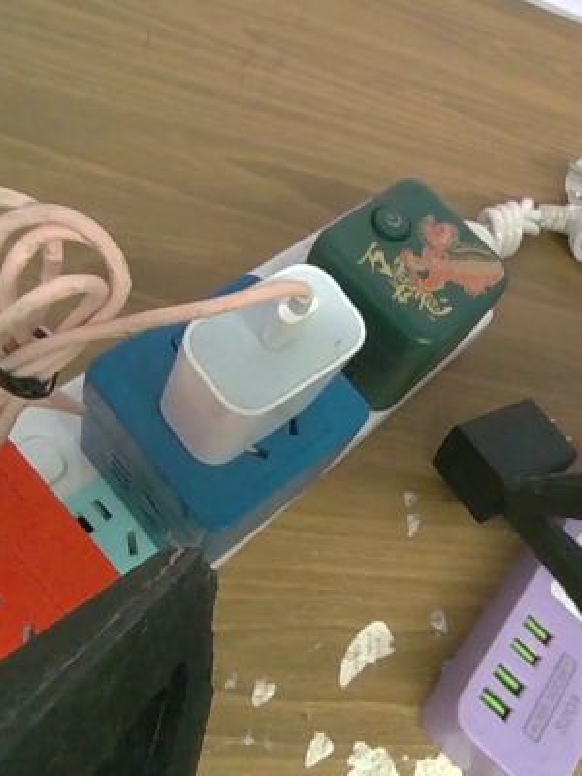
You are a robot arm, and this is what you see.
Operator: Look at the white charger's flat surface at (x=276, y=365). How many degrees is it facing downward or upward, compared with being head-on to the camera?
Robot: 19 degrees up
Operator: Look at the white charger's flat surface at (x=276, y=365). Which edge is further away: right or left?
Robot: right
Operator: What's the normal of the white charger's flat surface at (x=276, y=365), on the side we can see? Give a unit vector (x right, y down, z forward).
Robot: (0.30, -0.29, -0.91)
